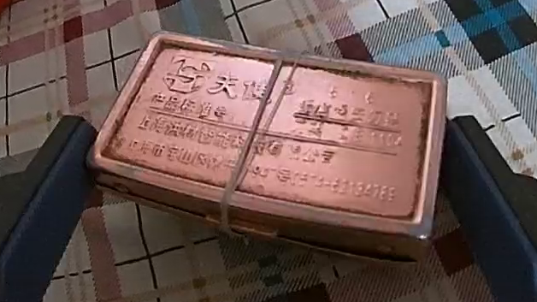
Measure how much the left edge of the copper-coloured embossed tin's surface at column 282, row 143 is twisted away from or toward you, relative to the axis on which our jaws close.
Away by 6°
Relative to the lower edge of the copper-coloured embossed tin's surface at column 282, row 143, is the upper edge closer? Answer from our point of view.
No
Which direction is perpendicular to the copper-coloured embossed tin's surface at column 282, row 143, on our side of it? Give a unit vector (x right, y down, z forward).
(-0.10, -0.50, -0.86)
